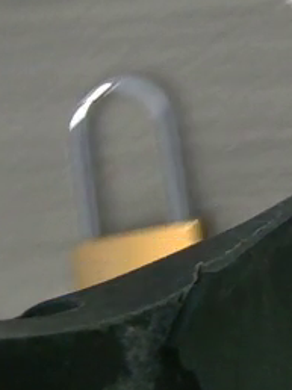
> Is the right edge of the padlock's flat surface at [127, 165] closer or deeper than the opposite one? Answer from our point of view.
Closer.
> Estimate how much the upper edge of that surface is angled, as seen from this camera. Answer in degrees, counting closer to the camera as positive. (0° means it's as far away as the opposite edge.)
-2
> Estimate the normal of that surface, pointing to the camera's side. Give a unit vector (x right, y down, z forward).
(-0.51, 0.01, -0.86)
